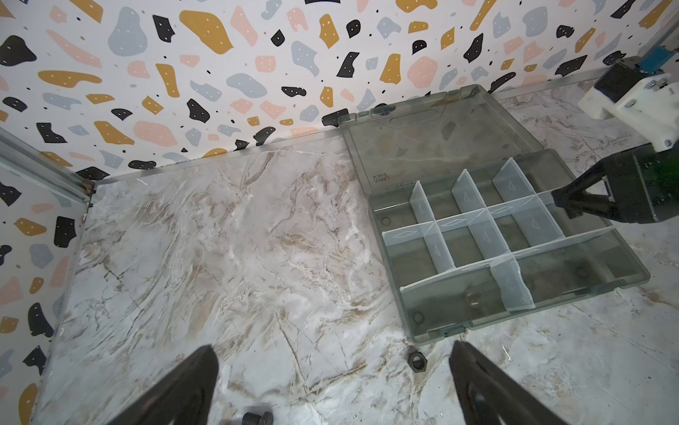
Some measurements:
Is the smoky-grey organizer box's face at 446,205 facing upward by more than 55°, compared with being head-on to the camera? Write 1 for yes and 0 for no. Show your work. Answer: Normal (right, down, forward): (-0.06, -0.47, -0.88)
Result: 0
